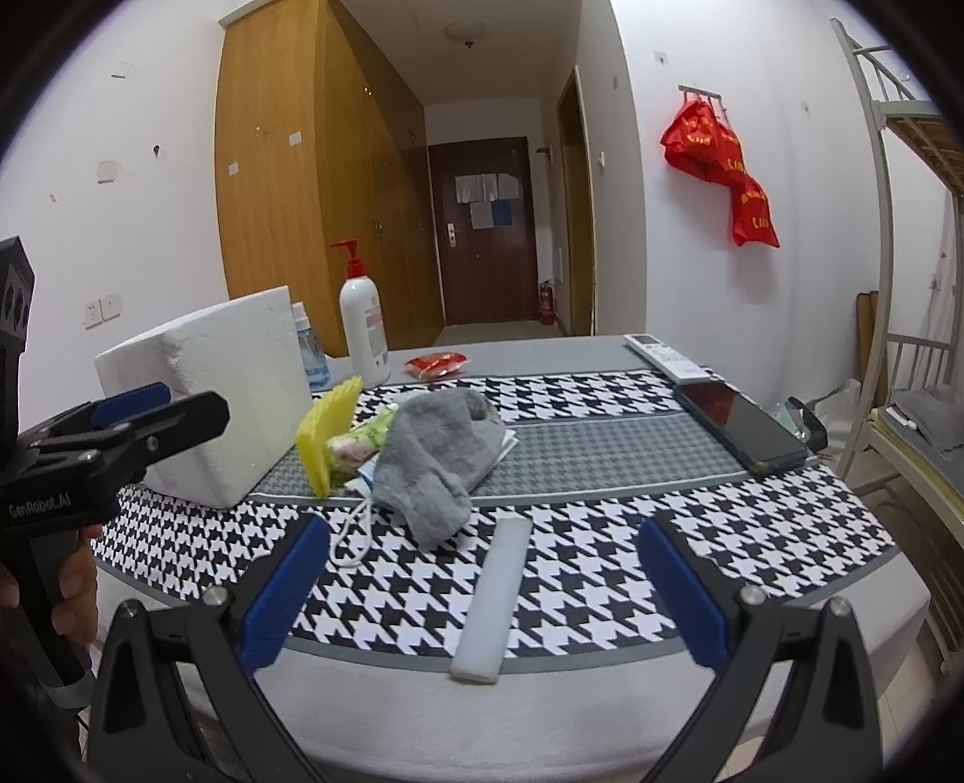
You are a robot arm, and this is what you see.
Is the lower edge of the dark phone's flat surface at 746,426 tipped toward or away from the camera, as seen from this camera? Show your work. Normal (right, down, forward): (-0.11, -0.92, -0.39)
Result: Toward
